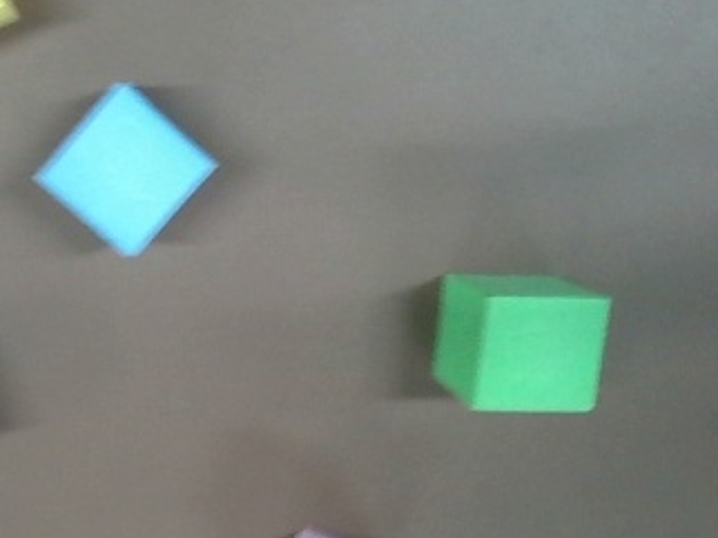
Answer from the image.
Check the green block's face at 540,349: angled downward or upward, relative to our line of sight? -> Downward.
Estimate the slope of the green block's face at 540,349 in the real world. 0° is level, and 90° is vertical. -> 1°.
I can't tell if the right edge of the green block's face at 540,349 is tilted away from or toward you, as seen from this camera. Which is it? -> Away from me.
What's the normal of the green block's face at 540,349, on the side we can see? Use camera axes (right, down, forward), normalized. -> [0.24, 0.18, -0.95]
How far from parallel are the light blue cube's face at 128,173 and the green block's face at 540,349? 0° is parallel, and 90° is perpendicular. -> 1°.
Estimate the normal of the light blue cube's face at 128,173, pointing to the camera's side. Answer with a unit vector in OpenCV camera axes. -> [0.23, 0.17, -0.96]
